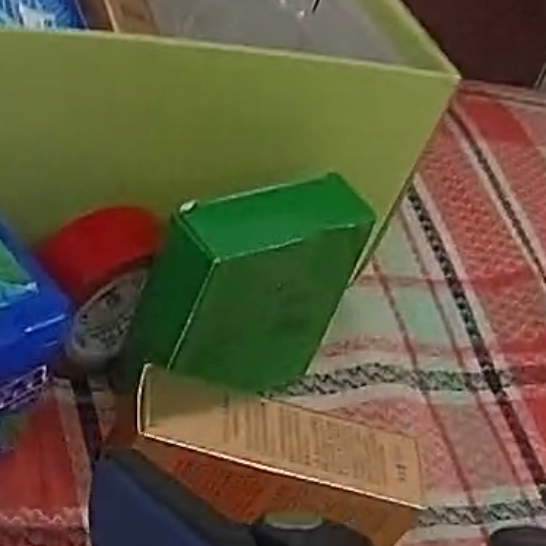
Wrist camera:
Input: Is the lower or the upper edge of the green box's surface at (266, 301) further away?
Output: the lower edge
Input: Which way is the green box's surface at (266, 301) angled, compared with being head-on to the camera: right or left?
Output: right
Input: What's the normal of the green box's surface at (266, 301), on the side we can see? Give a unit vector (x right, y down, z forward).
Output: x=0.59, y=0.63, z=-0.50
